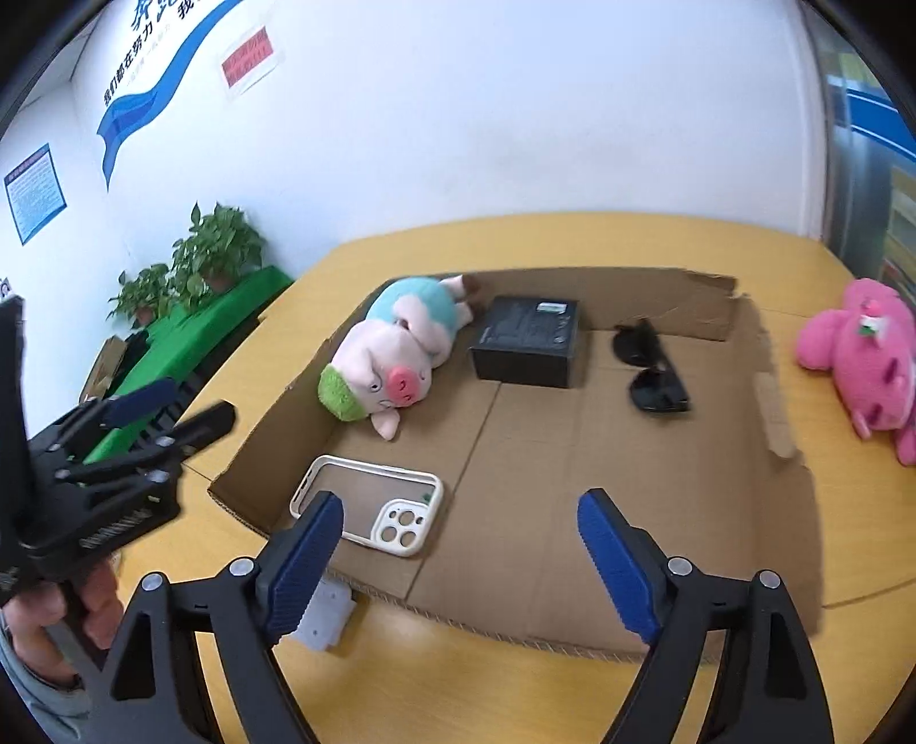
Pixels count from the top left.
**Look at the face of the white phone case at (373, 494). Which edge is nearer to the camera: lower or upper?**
the lower edge

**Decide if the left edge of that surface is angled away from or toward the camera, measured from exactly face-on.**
away from the camera

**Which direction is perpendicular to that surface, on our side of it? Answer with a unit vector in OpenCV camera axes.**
(-0.24, -0.73, -0.63)

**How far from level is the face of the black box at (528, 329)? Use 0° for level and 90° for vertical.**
3 deg

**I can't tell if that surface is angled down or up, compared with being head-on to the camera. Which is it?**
up

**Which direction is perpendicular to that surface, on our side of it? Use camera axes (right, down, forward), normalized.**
(-0.21, -0.71, -0.67)

